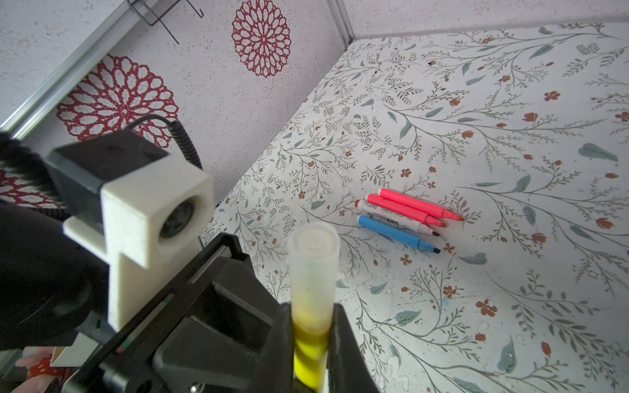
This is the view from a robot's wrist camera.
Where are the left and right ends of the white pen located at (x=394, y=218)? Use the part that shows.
(x=355, y=203) and (x=439, y=235)
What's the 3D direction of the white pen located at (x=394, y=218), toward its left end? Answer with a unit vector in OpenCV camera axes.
(-0.71, -0.28, 0.65)
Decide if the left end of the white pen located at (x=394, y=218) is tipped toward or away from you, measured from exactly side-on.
away
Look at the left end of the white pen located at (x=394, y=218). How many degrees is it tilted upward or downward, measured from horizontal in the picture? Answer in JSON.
{"direction": "up", "degrees": 21}
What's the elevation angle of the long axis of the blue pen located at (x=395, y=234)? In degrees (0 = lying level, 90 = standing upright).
0 degrees
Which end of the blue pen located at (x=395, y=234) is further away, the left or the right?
the left end
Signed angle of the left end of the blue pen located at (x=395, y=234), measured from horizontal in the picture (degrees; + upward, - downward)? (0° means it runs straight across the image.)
22
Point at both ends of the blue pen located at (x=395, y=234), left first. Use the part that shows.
(x=357, y=218) and (x=439, y=252)
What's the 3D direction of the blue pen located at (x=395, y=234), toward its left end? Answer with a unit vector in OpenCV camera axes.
(-0.71, -0.26, 0.65)
